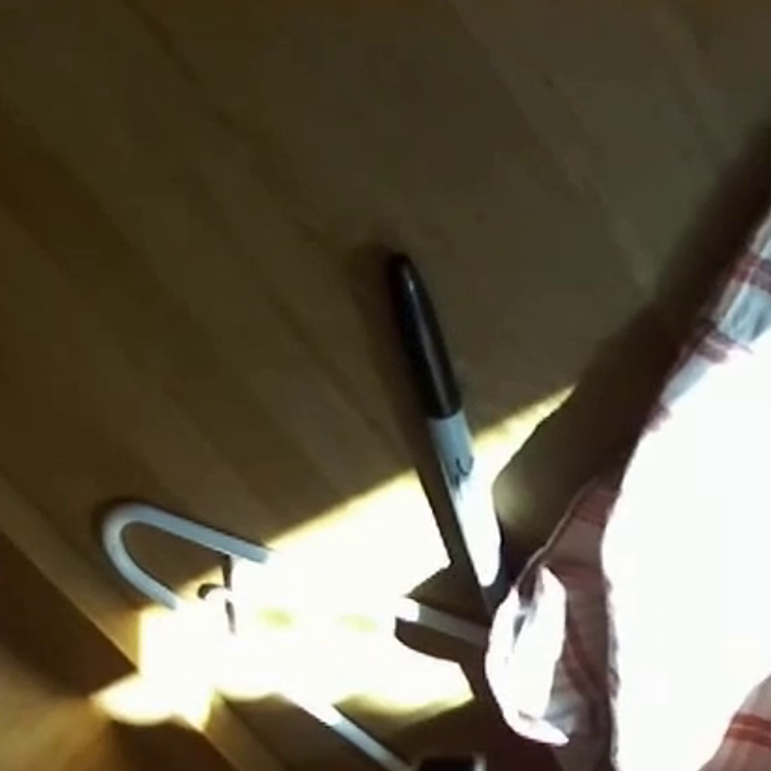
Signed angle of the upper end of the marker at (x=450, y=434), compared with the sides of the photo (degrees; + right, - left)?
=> -16
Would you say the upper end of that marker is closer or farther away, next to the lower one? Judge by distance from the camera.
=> Closer
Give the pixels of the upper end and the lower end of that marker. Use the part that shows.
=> (x=398, y=253) and (x=499, y=606)
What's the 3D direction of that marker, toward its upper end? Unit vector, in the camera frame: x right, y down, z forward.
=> (-0.26, -0.86, -0.44)
